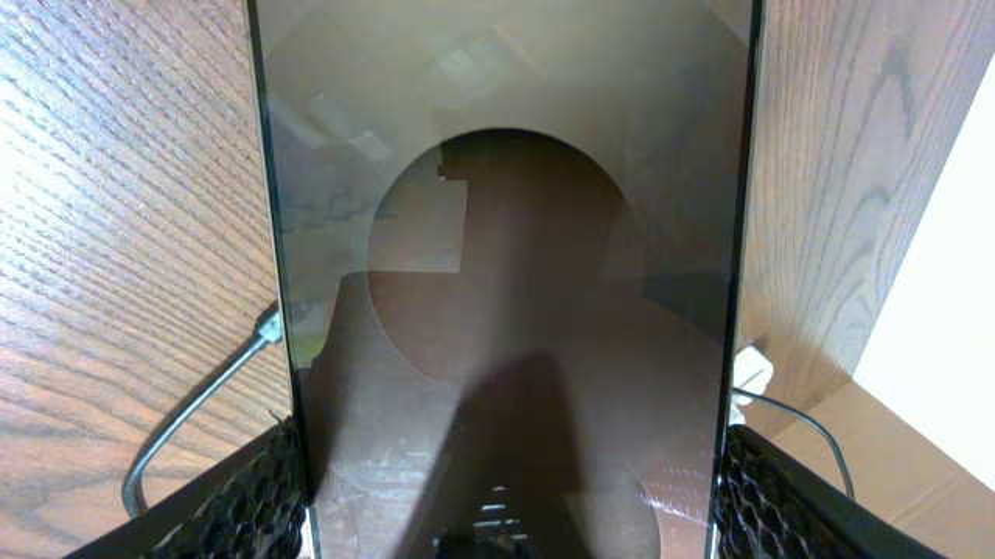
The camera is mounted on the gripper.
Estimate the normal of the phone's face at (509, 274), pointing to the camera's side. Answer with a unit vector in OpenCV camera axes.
x=-0.02, y=0.24, z=-0.97
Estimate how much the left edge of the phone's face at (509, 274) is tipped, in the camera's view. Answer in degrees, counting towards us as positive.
0
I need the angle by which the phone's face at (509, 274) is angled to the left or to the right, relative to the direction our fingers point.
1 deg left.
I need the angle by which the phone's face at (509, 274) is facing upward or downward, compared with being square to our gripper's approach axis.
12 deg up.
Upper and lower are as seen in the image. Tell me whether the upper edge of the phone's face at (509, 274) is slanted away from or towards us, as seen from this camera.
Towards.
